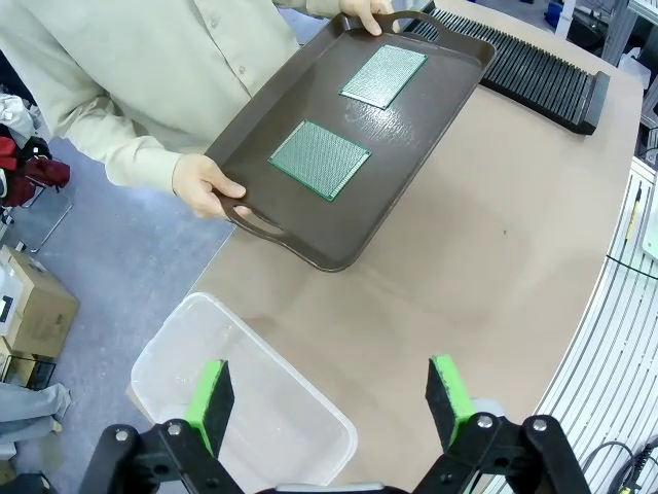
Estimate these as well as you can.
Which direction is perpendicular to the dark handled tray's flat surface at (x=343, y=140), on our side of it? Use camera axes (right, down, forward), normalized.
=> x=-0.31, y=-0.35, z=-0.88
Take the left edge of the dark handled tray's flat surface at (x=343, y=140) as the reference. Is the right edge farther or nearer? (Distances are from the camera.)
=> Nearer.
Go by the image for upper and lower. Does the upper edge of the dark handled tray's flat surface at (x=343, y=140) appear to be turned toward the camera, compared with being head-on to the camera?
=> No.
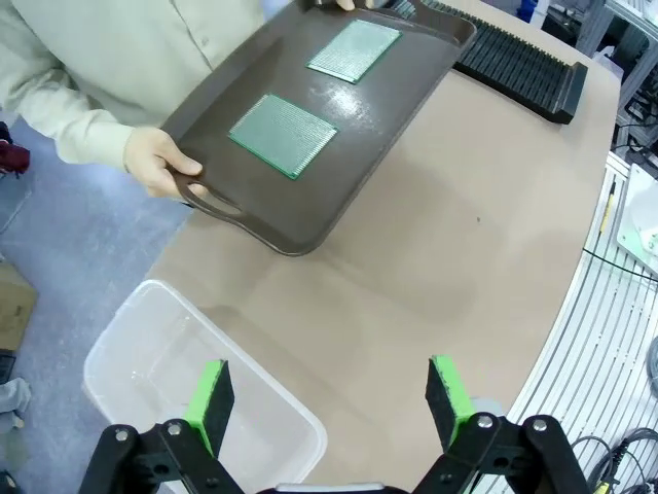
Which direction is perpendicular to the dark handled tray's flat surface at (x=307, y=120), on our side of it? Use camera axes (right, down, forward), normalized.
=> x=-0.21, y=-0.32, z=-0.92
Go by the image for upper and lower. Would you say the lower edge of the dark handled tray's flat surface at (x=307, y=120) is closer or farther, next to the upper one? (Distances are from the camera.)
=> Closer.
